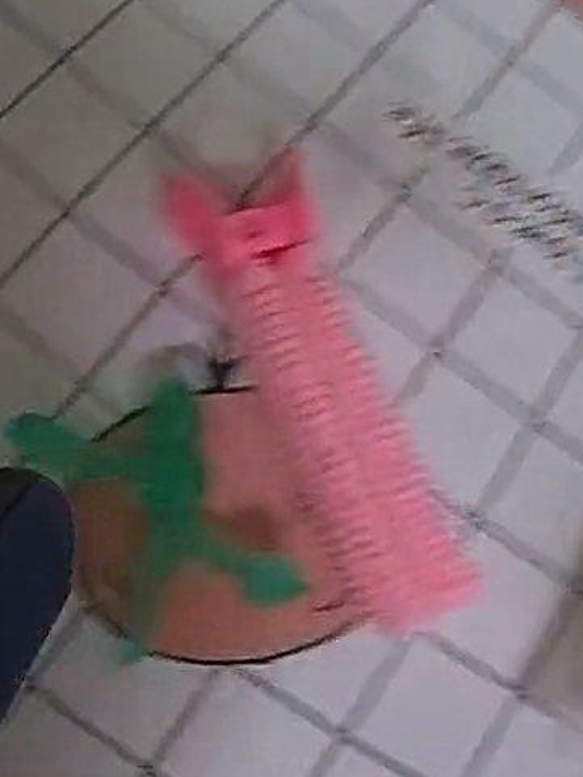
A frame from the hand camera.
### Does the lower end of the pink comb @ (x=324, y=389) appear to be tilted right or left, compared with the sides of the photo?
right

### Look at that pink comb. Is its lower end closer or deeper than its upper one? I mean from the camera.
closer

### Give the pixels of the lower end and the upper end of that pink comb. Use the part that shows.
(x=435, y=619) and (x=222, y=154)

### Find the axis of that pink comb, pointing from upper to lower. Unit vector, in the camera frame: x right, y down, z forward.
x=0.40, y=0.90, z=-0.18

